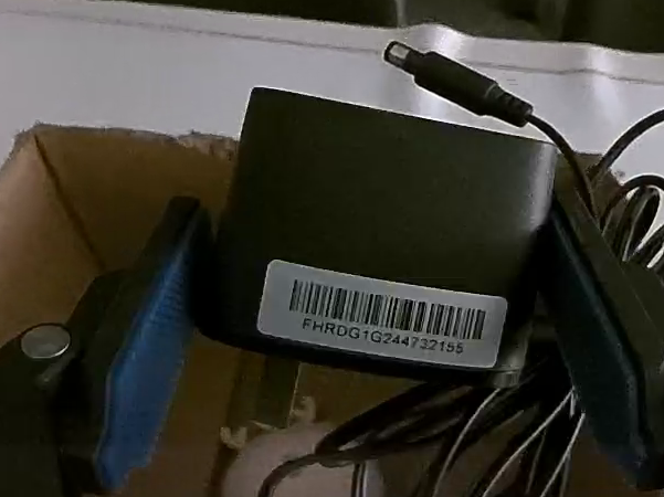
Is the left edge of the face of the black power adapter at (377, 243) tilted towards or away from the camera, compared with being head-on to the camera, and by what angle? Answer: Towards by 4°.
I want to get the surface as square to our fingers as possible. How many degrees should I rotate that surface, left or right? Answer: Turn it left by 3°.
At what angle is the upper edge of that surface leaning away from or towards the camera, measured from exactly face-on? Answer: Away by 4°.
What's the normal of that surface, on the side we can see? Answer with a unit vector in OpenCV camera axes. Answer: x=0.00, y=-0.06, z=-1.00
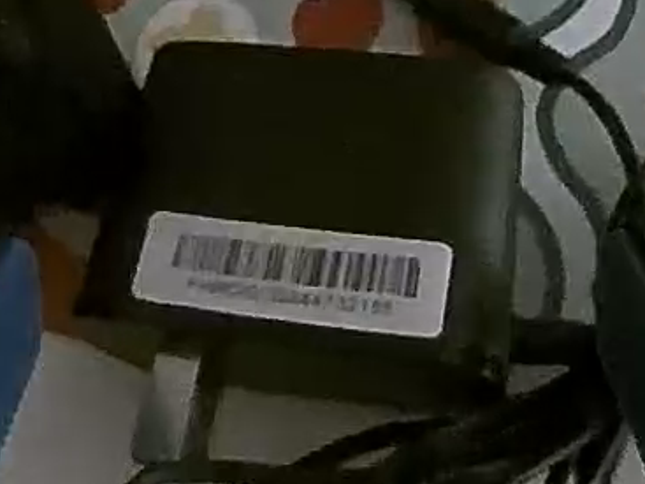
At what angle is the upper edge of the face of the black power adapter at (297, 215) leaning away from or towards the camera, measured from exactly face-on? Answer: Away by 23°.
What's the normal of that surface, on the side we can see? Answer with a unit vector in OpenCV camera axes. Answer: x=-0.13, y=-0.37, z=-0.92
